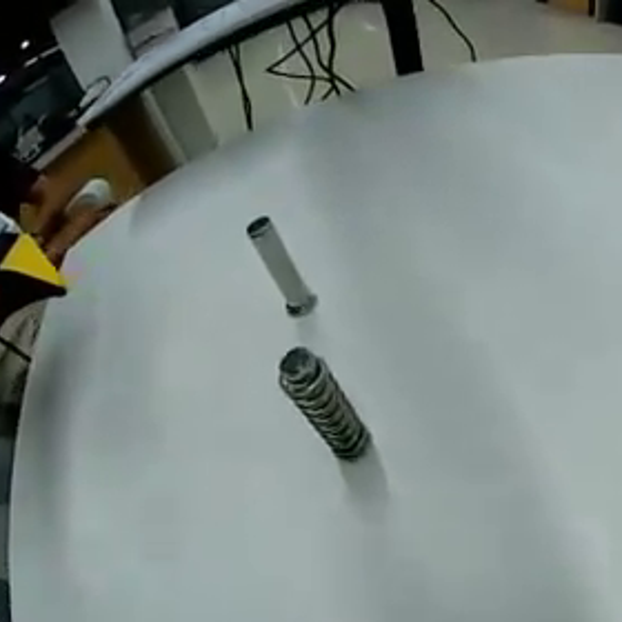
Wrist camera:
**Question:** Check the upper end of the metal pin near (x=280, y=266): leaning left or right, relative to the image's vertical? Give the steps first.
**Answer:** Ends: upper (x=255, y=219); lower (x=307, y=312)
Result: Left

